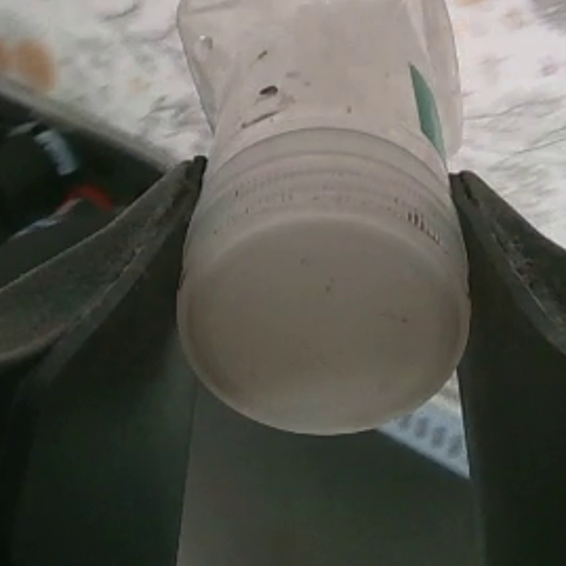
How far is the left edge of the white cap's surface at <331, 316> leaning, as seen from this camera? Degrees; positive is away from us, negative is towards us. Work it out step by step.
Normal (right, down, forward): [-0.05, 0.58, -0.82]
Result: 0

